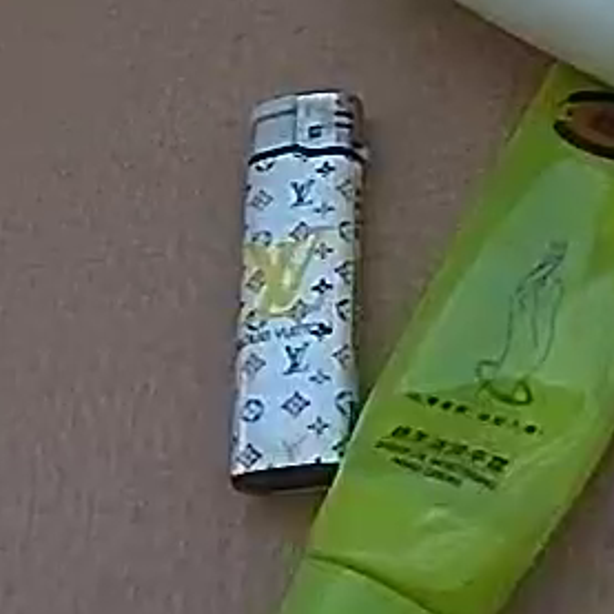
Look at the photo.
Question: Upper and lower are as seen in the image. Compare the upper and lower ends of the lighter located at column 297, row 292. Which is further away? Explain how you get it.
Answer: Ends: upper column 306, row 91; lower column 289, row 493
Axis, lower to upper (right, down, forward): (0.03, -0.86, 0.50)
Result: the upper end

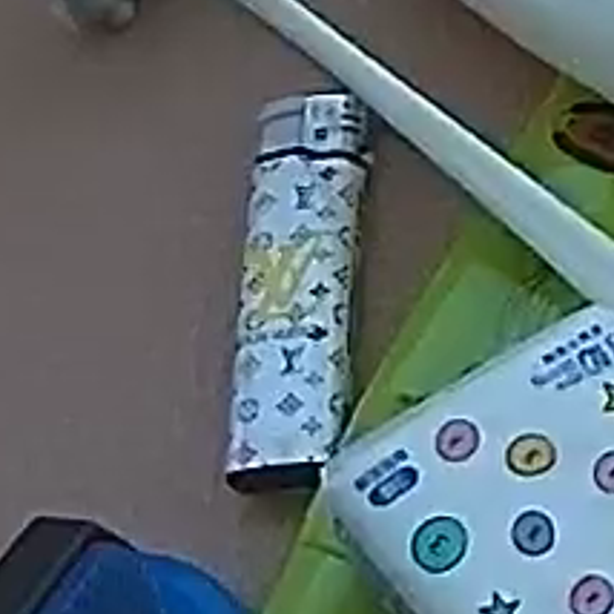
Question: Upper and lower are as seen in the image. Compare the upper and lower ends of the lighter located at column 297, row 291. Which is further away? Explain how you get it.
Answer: Ends: upper column 316, row 90; lower column 283, row 492
Axis, lower to upper (right, down, forward): (0.07, -0.85, 0.52)
Result: the upper end

